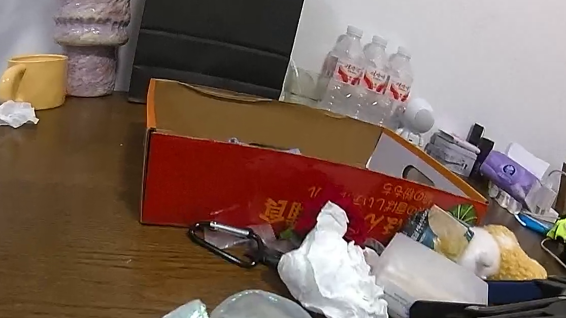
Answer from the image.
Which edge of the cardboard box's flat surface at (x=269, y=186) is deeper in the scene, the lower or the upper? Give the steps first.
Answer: Normal (right, down, forward): [0.31, 0.41, -0.86]
Result: lower
